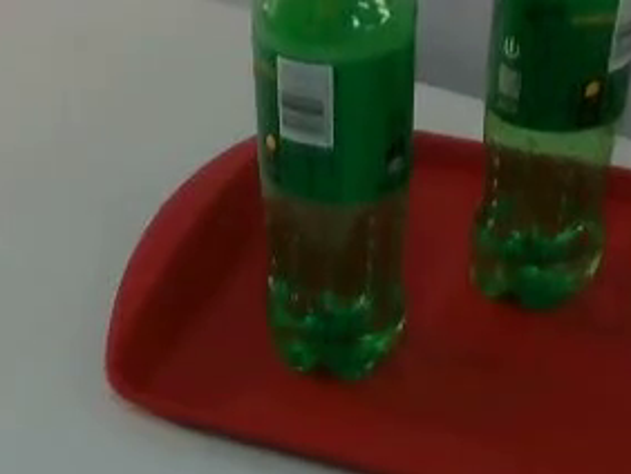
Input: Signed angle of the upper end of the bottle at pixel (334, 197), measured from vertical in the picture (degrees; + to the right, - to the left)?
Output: 0
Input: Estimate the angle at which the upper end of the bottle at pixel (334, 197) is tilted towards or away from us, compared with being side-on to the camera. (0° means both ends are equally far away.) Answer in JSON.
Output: {"direction": "towards", "degrees": 35}
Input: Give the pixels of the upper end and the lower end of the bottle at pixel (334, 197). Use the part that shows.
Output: (335, 0) and (333, 378)
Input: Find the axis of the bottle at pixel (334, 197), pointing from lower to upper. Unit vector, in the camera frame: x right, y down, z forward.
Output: [-0.01, -0.81, -0.59]
